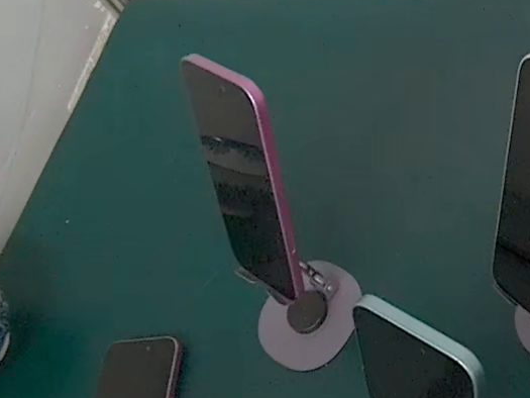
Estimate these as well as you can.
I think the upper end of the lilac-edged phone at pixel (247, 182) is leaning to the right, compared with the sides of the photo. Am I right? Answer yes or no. No.
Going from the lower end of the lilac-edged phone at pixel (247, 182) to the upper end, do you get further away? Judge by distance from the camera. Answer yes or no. No.
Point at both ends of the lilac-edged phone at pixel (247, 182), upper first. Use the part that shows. (208, 50) and (282, 304)
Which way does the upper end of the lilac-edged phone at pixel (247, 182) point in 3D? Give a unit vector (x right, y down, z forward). [-0.23, -0.85, -0.48]
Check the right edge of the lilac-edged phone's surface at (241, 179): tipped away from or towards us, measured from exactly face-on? Towards us.
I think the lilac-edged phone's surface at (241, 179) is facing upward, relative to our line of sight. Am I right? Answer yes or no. No.
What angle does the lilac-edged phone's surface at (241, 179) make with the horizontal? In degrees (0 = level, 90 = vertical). 64 deg.
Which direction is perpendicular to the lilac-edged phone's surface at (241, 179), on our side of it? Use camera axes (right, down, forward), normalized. [-0.74, 0.47, -0.48]
